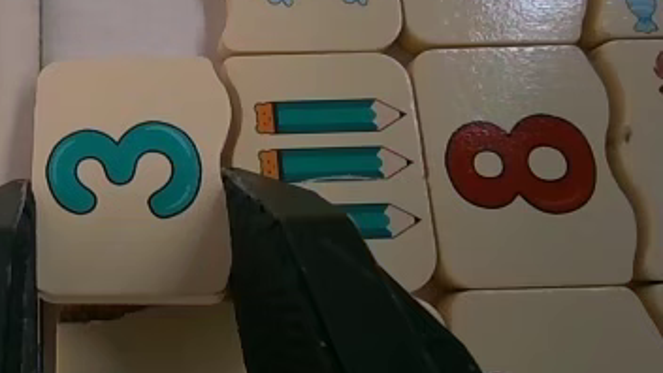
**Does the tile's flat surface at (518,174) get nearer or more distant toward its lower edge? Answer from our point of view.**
nearer

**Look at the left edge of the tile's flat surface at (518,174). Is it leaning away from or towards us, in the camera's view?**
towards

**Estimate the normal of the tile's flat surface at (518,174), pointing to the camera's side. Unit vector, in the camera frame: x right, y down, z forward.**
x=0.29, y=-0.18, z=-0.94

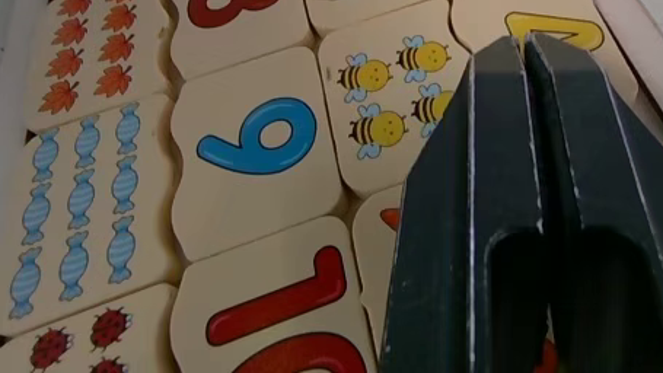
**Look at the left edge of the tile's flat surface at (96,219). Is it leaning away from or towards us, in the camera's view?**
away

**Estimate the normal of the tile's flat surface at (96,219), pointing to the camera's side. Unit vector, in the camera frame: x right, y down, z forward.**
x=-0.31, y=-0.37, z=-0.88

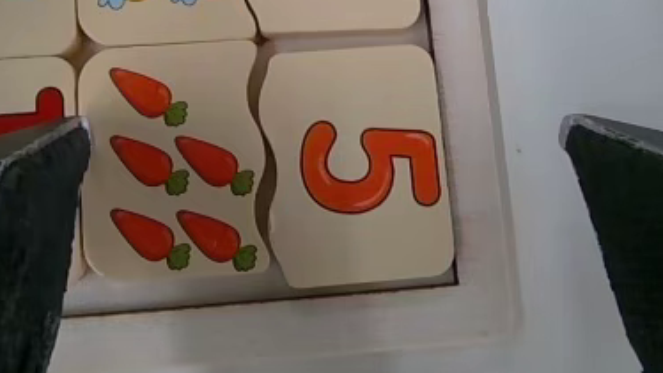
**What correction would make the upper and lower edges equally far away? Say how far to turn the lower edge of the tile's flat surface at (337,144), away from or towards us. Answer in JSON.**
{"turn": "away", "degrees": 4}

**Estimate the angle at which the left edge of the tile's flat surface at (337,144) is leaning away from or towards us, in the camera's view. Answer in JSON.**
{"direction": "towards", "degrees": 8}

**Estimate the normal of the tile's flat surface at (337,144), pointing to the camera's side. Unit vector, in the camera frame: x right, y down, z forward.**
x=0.14, y=-0.01, z=-0.99

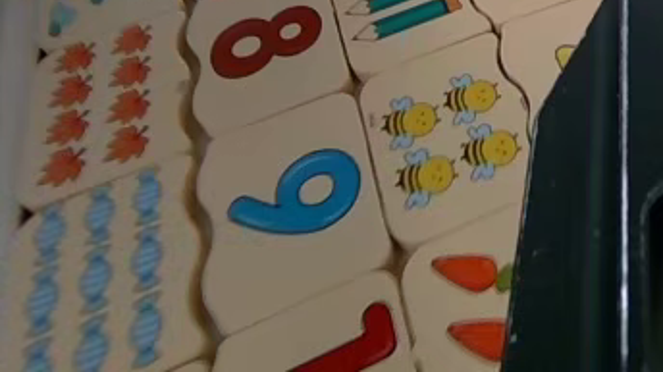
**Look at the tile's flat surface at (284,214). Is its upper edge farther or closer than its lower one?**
farther

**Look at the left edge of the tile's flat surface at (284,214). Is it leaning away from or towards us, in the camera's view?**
away

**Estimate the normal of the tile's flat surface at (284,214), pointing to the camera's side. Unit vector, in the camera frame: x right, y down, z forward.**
x=-0.31, y=-0.47, z=-0.83

